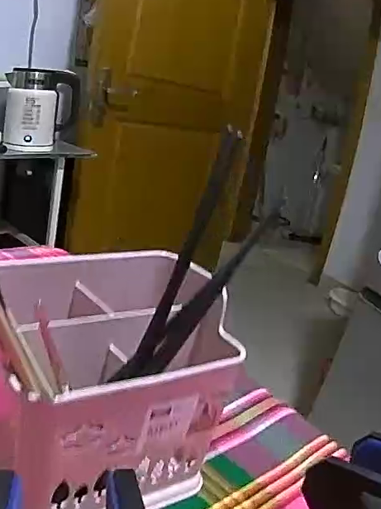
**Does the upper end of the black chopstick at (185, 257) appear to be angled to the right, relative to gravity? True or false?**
true

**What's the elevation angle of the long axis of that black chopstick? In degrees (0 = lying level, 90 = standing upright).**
77 degrees

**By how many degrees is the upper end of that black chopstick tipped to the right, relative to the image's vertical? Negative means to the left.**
23

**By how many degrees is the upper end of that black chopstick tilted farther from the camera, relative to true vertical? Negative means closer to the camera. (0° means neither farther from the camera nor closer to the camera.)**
10

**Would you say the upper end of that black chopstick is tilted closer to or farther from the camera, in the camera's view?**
closer

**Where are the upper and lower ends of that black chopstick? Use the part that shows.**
(237, 129) and (130, 385)

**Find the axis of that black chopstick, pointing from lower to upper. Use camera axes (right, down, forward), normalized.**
[0.39, -0.91, -0.13]

